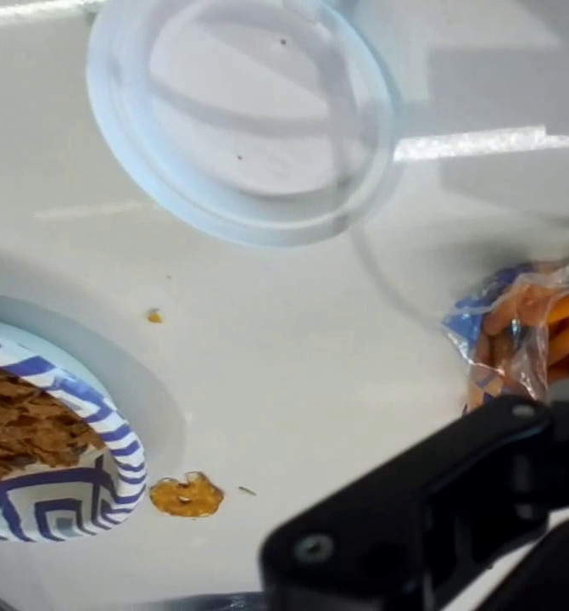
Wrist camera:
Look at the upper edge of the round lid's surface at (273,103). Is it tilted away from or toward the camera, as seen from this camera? toward
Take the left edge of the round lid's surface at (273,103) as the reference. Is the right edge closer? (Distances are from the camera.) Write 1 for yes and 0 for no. 1
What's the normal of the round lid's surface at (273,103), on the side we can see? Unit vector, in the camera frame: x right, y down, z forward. [-0.27, 0.64, -0.72]
